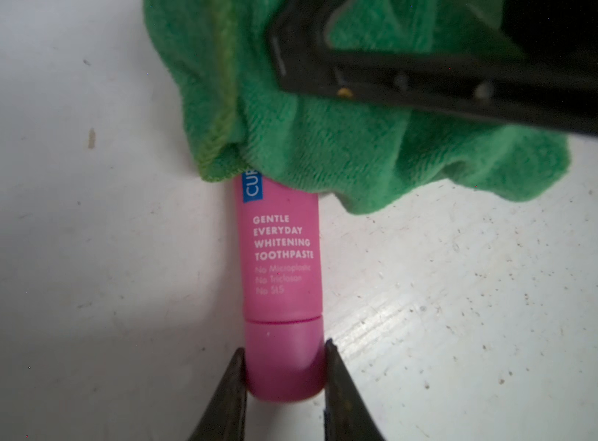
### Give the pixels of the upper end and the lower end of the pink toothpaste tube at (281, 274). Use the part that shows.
(276, 169) and (288, 401)

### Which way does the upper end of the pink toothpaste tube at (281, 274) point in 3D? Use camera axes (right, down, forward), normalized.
(-0.06, -1.00, 0.06)

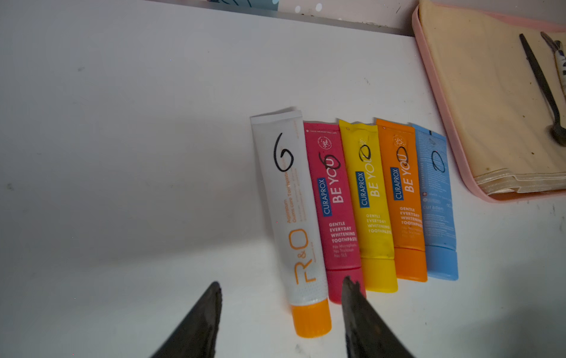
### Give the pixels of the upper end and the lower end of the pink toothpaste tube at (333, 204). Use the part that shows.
(319, 119) and (350, 302)

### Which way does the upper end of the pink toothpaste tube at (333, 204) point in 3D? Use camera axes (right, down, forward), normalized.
(-0.08, -0.93, 0.36)

